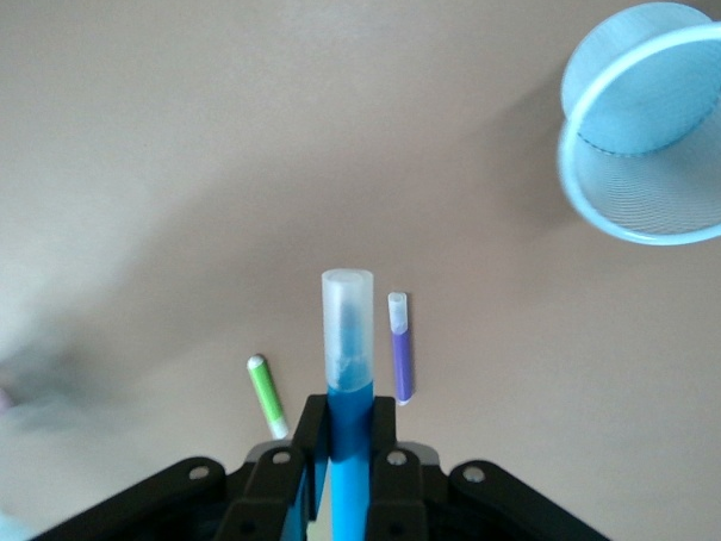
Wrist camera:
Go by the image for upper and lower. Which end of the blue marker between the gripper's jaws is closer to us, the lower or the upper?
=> Upper.
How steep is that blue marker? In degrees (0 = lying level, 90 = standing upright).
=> 23 degrees.
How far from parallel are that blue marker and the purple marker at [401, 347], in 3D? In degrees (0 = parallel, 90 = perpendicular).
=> 23 degrees.
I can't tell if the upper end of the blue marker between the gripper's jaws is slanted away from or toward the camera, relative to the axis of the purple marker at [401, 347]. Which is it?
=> Away.
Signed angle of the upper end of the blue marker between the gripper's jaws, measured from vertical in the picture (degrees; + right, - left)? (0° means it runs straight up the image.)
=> -1
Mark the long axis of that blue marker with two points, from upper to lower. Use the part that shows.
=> [347, 269] and [352, 540]
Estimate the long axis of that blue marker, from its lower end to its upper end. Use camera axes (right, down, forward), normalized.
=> (-0.01, -0.98, -0.22)
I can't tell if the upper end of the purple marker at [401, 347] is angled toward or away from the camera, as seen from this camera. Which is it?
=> Toward.
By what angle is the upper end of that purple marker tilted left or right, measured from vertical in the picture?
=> 5 degrees left.
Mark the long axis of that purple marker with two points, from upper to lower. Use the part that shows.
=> [396, 292] and [406, 404]
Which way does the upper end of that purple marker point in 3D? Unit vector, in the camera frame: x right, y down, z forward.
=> (-0.11, -0.82, -0.57)
